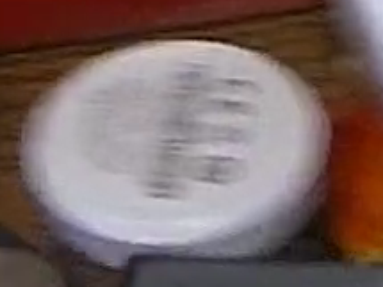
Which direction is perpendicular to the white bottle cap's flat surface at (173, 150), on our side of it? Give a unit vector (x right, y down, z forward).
x=-0.08, y=-0.67, z=-0.74
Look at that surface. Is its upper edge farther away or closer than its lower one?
Farther away
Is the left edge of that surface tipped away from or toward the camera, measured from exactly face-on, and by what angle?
7 deg away from the camera
